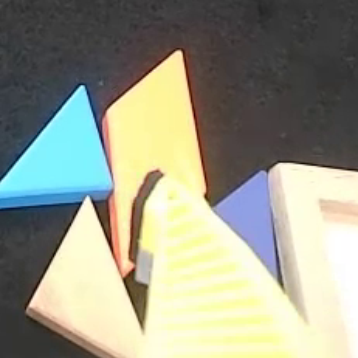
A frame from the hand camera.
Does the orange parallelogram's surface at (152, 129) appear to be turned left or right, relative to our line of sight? Right
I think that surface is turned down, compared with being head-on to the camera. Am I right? No
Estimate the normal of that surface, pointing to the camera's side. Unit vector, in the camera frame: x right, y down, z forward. [0.35, -0.40, -0.85]
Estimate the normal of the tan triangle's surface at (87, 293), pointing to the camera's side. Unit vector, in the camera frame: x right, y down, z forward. [0.35, -0.36, -0.87]
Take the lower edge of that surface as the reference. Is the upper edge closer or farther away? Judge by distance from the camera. Farther away
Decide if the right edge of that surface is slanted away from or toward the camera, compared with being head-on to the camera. Away from the camera
